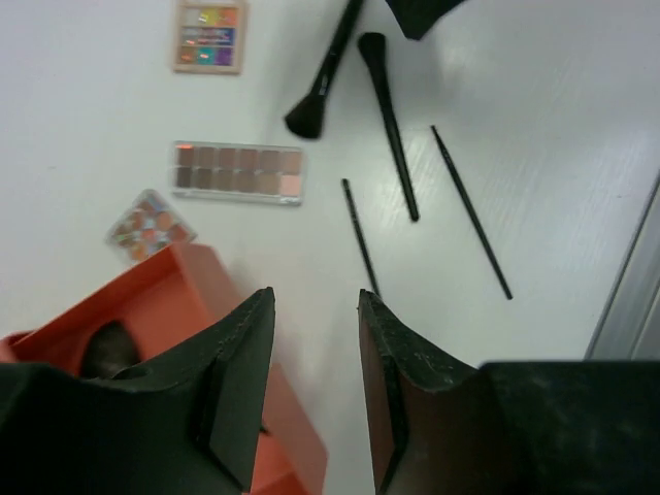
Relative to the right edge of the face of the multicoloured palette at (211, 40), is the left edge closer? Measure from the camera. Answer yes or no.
no

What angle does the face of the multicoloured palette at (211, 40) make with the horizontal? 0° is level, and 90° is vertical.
1 deg

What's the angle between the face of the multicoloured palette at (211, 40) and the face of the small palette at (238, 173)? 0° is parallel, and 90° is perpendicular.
1 deg

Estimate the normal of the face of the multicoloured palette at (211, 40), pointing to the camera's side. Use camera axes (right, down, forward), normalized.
[-0.18, 0.00, -0.98]

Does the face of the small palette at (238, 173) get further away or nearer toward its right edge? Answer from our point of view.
nearer

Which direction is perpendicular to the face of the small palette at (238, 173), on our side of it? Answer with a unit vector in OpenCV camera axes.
[-0.17, 0.01, -0.99]

